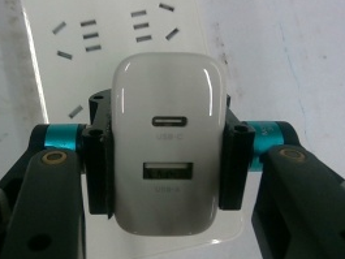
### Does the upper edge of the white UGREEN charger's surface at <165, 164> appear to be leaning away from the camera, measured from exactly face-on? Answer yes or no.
no

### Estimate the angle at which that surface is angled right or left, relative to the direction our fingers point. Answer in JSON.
{"direction": "left", "degrees": 3}

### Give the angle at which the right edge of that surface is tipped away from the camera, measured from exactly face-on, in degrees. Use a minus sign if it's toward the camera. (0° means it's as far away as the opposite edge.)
4

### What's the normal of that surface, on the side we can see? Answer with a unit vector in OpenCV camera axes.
[0.10, 0.18, -0.98]

